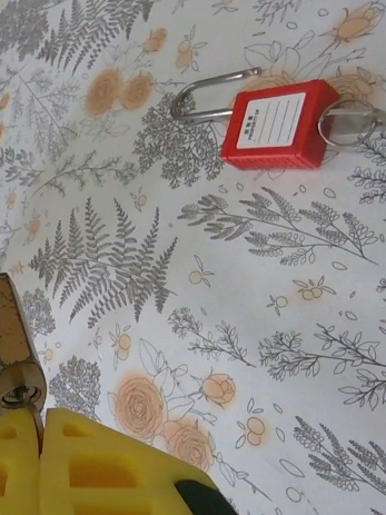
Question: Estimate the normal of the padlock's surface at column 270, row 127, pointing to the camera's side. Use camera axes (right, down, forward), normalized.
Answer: (-0.57, -0.20, -0.80)

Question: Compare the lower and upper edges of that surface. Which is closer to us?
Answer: lower

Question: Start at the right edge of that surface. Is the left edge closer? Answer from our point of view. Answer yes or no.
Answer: no

